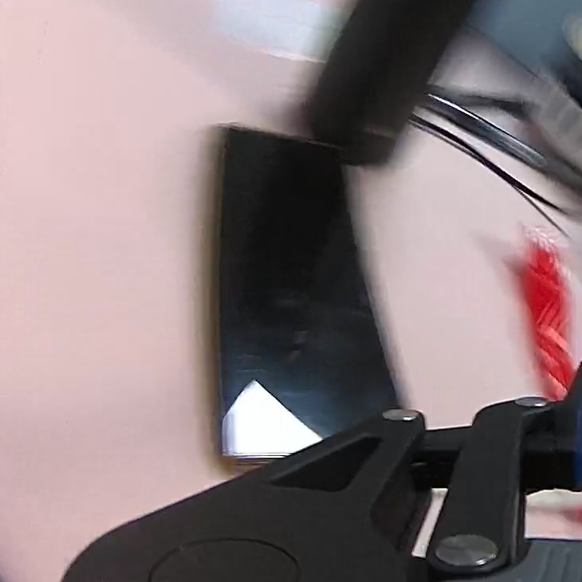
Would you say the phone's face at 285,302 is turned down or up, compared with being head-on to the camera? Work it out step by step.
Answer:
Normal (right, down, forward): x=0.25, y=-0.61, z=-0.75
Result: up
